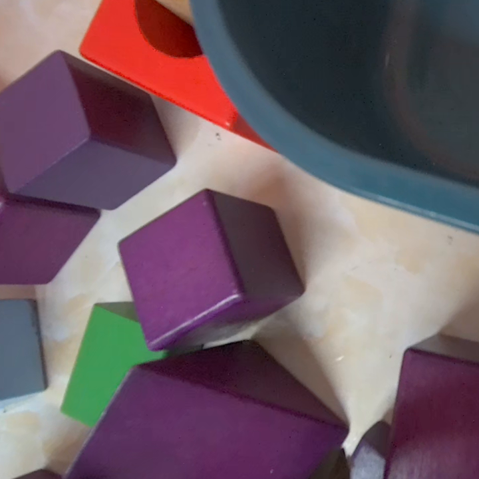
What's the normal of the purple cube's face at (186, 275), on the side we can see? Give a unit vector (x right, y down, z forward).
x=-0.58, y=-0.07, z=-0.81
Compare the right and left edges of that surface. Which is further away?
the left edge
